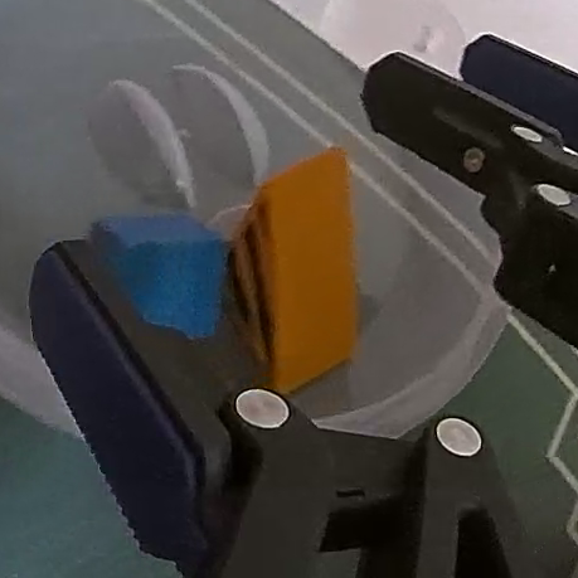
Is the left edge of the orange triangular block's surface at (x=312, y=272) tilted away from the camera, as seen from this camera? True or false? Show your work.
Normal (right, down, forward): (0.71, 0.22, -0.67)
Result: False

